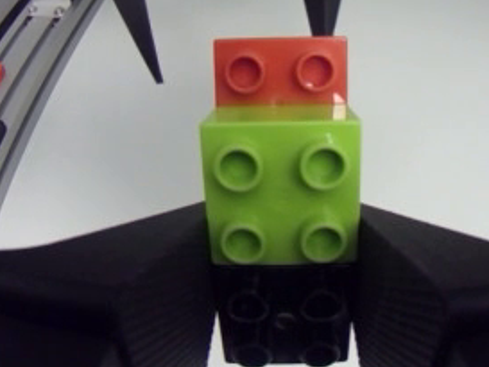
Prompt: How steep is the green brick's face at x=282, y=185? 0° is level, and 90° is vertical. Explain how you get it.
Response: Normal (right, down, forward): x=-0.11, y=0.32, z=-0.94
Up: x=0.05, y=-0.49, z=-0.87
Result: 49 degrees

